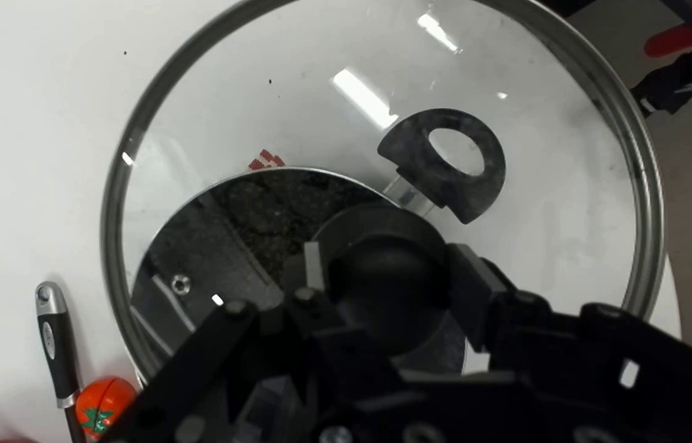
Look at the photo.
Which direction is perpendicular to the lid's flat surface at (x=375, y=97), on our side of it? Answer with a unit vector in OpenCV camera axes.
x=-0.02, y=0.14, z=-0.99
